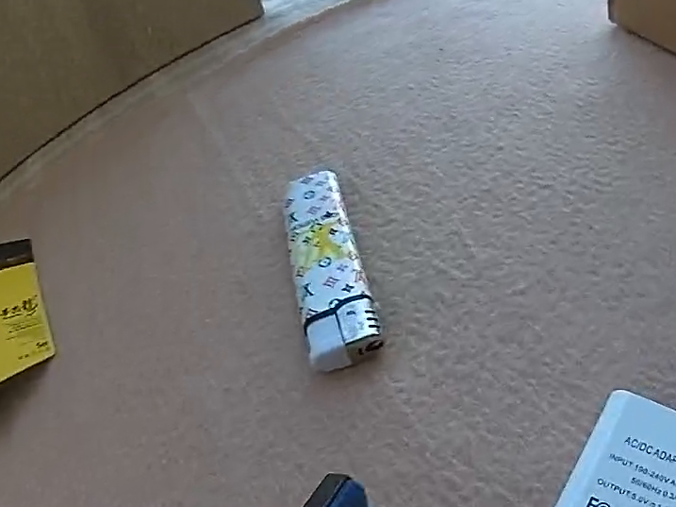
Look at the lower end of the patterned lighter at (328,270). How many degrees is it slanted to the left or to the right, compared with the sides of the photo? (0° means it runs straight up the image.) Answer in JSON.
{"direction": "right", "degrees": 12}

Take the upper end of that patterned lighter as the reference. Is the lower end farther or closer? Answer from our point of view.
Closer.

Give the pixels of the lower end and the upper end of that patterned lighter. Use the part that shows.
(351,367) and (310,173)

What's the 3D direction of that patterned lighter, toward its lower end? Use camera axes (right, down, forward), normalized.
[0.17, 0.69, -0.70]

